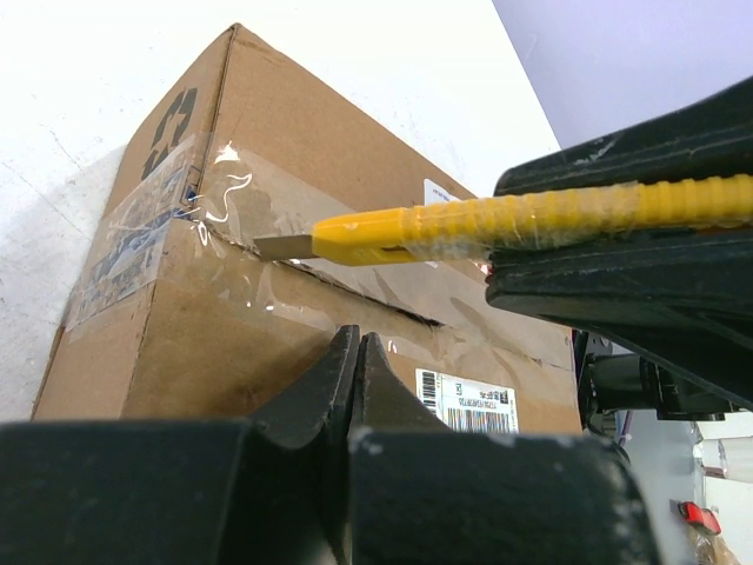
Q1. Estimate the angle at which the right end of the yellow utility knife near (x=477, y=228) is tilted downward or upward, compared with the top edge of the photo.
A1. 7° up

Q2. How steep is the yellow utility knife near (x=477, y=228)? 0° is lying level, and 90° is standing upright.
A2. 68°

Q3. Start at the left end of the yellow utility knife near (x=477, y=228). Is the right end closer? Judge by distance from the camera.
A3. yes

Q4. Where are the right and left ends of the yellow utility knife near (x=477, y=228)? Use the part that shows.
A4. (x=752, y=196) and (x=256, y=253)

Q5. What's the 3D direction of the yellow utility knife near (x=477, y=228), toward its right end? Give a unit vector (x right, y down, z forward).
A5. (0.93, -0.07, -0.36)

